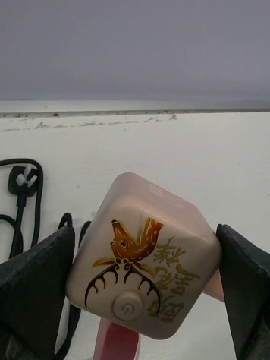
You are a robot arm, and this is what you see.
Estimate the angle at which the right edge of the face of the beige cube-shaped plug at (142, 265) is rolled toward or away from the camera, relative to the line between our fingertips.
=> away by 6°
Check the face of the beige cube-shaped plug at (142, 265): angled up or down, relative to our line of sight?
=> down
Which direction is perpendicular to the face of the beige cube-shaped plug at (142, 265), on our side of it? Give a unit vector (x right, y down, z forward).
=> [0.02, 0.13, -0.99]
